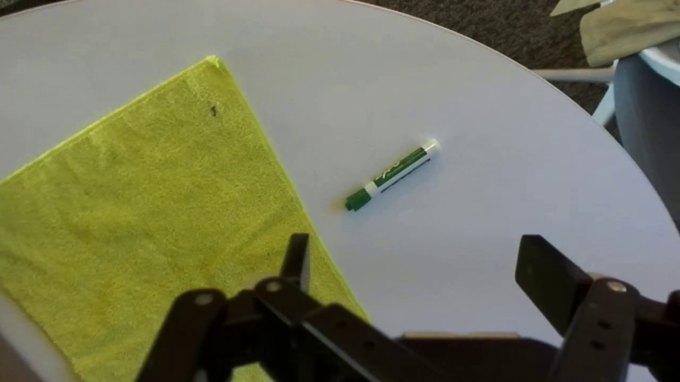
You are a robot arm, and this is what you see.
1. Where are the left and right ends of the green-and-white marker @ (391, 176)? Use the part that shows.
(346, 208) and (438, 142)
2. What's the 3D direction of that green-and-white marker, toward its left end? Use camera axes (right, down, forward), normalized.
[-0.81, 0.58, 0.06]
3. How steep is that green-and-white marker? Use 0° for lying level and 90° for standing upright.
0 degrees
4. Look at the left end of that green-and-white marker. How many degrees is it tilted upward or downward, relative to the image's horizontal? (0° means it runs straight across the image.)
36 degrees downward
